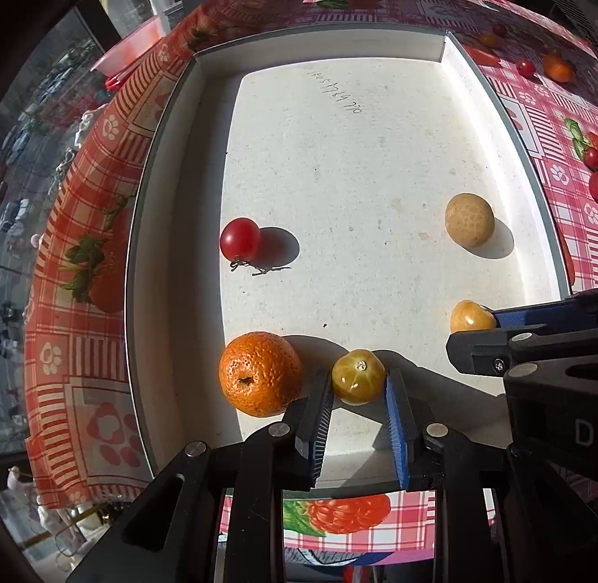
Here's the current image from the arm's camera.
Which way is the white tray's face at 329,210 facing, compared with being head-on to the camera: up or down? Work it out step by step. Normal (right, down, forward): (-0.17, -0.18, -0.97)
Result: up
